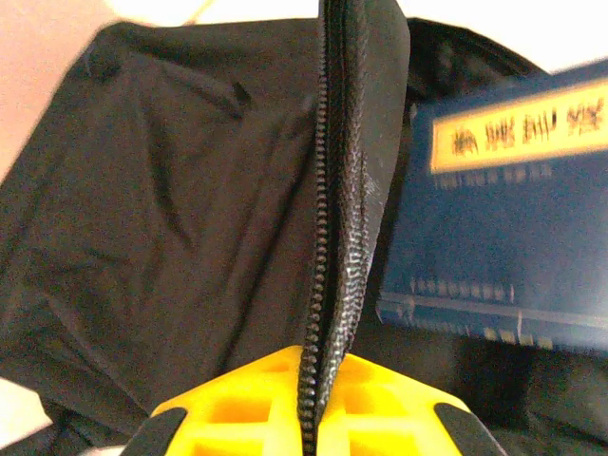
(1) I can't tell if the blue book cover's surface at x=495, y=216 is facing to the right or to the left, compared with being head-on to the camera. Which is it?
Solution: to the left
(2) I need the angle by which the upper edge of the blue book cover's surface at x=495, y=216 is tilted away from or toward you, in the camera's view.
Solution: 15° away from me
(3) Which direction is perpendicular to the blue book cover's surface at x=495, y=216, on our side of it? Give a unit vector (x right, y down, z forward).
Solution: [-0.73, -0.23, -0.64]
